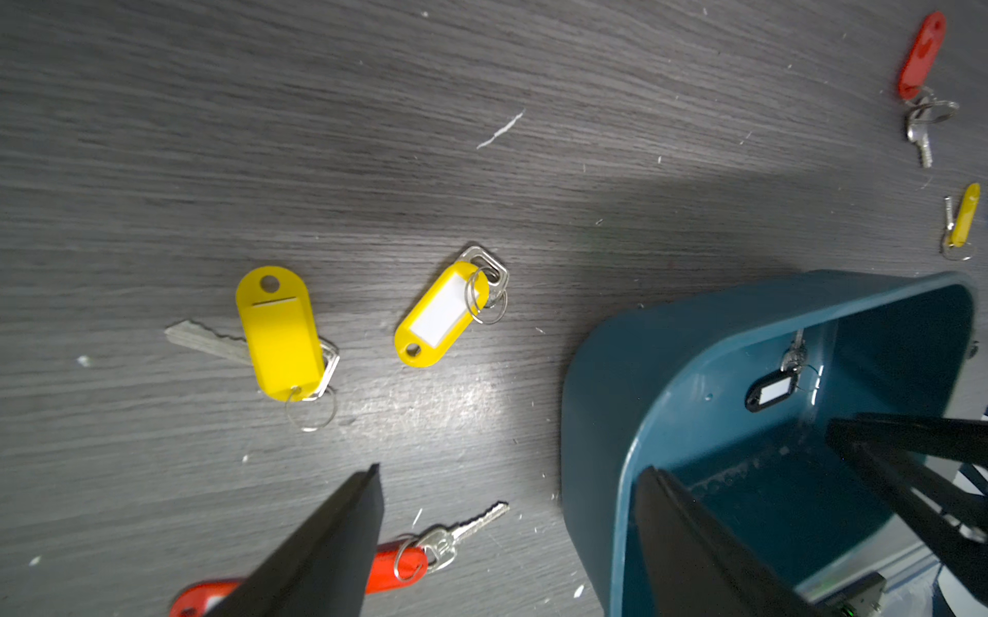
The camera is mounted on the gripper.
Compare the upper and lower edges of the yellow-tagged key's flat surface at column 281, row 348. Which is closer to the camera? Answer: Upper
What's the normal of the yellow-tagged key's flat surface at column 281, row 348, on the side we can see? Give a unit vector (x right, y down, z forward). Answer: [0.35, 0.24, -0.91]
